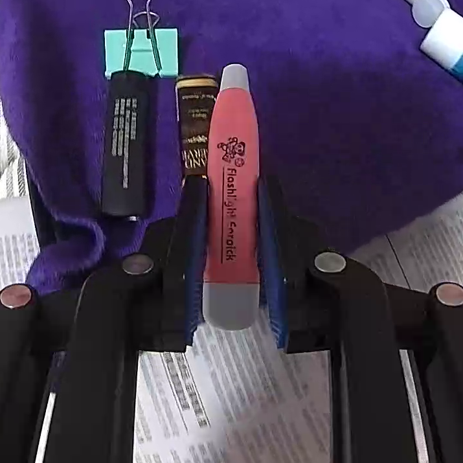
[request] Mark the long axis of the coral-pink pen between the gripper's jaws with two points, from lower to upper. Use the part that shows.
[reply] (x=230, y=329) and (x=234, y=64)
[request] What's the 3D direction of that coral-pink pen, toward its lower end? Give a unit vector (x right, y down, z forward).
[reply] [-0.02, 0.99, -0.11]
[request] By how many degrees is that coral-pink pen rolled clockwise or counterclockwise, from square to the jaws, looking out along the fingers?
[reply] clockwise by 1°
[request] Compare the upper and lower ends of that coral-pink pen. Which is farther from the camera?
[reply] the upper end
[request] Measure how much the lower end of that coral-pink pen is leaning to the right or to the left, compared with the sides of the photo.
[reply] to the left by 1°
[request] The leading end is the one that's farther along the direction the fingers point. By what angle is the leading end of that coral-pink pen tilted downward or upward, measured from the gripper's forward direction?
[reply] upward by 47°
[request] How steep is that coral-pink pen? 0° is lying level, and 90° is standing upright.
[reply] 8°
